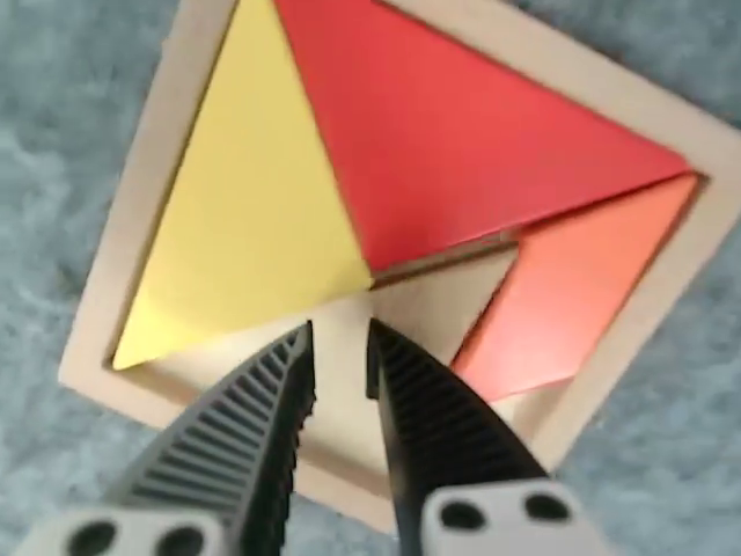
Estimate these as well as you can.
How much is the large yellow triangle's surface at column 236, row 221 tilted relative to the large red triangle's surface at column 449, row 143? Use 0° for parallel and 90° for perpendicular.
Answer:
1 deg.
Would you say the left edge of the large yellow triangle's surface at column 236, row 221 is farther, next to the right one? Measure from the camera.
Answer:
Yes.
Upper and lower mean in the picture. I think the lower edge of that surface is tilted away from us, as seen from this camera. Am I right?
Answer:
Yes.
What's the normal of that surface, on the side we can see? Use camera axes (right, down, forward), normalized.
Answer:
(-0.07, 0.36, -0.93)
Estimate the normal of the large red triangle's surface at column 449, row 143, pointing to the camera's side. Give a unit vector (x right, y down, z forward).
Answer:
(-0.07, 0.35, -0.94)
